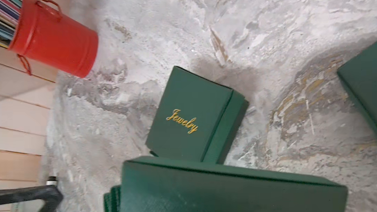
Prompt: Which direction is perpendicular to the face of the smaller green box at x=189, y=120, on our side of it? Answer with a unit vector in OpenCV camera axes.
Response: x=-0.70, y=-0.28, z=-0.66

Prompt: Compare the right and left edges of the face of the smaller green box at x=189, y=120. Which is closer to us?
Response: The right edge

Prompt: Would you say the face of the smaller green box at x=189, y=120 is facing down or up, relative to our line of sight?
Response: Up

